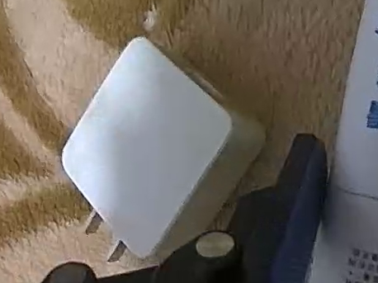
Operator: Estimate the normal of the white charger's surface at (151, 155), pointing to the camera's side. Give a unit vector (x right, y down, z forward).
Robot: x=-0.52, y=-0.10, z=-0.85
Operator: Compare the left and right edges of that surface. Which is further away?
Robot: left
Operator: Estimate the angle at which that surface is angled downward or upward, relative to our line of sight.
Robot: 5 degrees up
